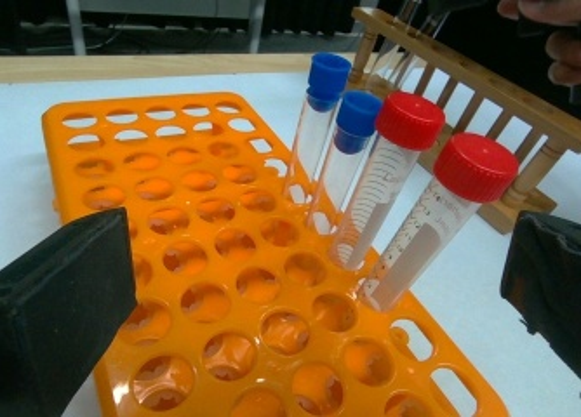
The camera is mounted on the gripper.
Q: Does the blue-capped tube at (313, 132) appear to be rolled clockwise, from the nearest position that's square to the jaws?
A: yes
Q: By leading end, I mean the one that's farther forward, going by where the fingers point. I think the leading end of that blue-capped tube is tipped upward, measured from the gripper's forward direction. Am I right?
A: no
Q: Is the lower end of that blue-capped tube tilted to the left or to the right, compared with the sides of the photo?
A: left
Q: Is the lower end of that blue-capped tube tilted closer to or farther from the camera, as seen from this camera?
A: farther
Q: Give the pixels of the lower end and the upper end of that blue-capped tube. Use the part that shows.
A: (294, 203) and (334, 55)
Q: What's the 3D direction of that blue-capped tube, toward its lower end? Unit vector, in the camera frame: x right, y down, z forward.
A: [-0.18, 0.67, 0.72]
